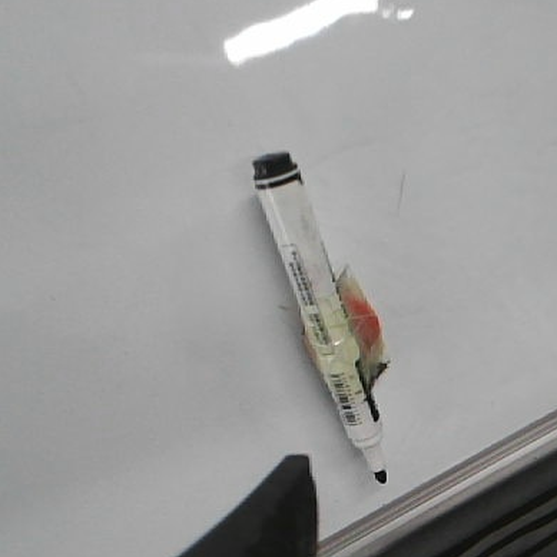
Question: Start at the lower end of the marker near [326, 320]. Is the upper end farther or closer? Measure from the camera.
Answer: closer

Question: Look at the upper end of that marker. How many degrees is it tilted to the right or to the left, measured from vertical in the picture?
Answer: 19° left

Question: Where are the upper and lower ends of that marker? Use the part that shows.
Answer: [268, 154] and [381, 483]

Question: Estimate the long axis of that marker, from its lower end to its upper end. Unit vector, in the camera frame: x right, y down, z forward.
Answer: (-0.31, -0.90, -0.31)

